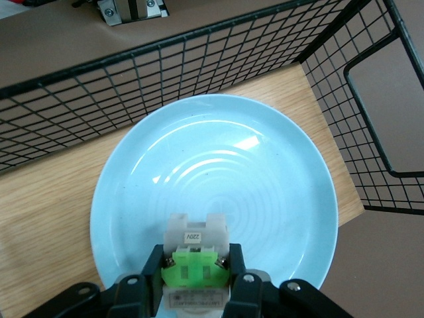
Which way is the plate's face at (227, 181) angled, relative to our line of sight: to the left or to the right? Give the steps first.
Normal (right, down, forward): [0.21, -0.12, -0.97]
Result: to the right

